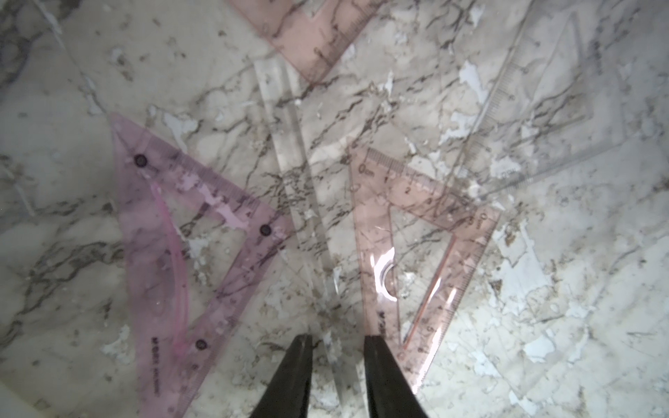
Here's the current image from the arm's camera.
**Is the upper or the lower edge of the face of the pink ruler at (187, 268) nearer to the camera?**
upper

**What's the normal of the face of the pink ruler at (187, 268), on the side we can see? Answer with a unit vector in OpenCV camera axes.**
x=0.10, y=0.14, z=-0.99

